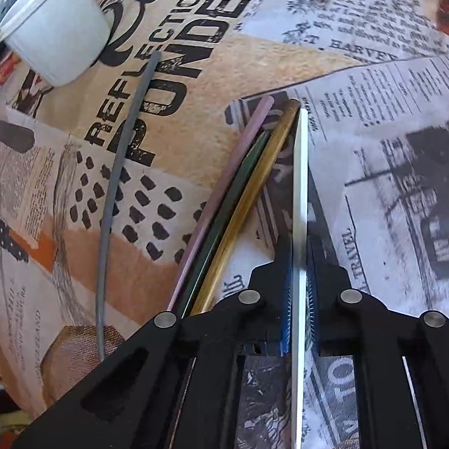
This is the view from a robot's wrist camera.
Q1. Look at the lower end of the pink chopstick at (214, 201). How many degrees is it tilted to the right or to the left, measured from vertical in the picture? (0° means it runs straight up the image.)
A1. 26 degrees to the left

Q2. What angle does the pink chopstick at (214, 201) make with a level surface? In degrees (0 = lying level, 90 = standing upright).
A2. 0 degrees

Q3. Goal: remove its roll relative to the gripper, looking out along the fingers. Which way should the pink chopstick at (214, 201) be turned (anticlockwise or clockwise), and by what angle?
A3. Turn it 26 degrees anticlockwise

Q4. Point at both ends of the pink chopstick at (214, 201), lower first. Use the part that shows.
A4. (167, 310) and (269, 96)

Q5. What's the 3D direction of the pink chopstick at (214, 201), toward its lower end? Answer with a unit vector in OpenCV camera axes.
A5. (-0.43, 0.90, -0.02)

